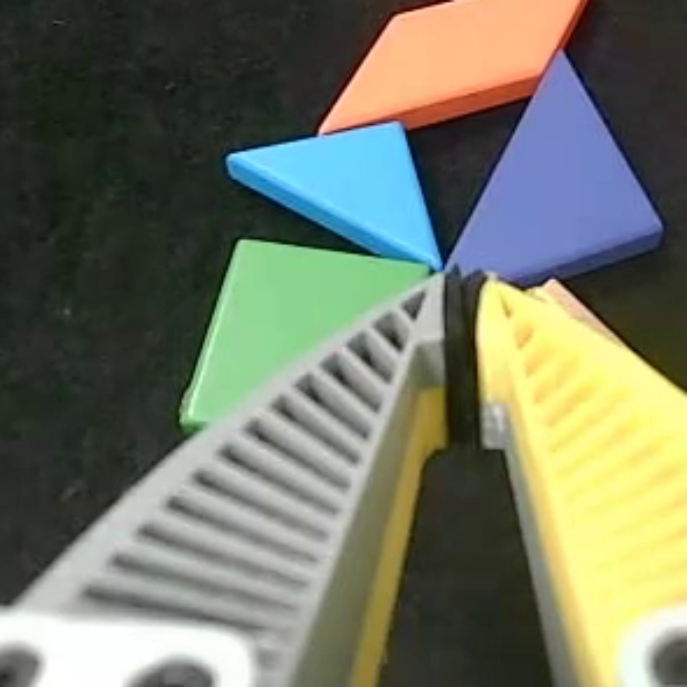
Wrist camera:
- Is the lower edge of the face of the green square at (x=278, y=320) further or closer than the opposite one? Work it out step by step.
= Normal (right, down, forward): (-0.06, -0.41, -0.91)
Result: Closer
